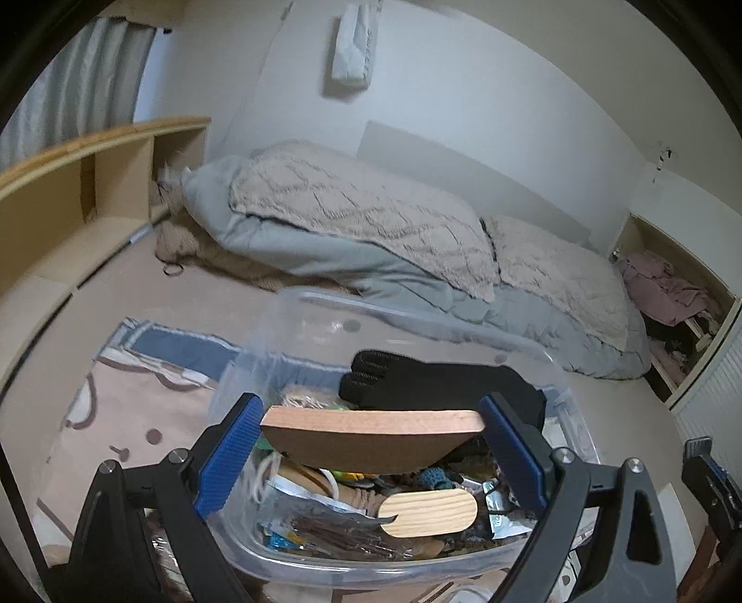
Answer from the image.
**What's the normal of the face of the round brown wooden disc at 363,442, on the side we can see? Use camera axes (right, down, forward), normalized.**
[-0.04, 0.66, -0.75]

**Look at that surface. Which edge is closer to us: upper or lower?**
upper

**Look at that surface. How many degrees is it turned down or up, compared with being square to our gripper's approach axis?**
down by 29°

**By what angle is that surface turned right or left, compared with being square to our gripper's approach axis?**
left by 4°

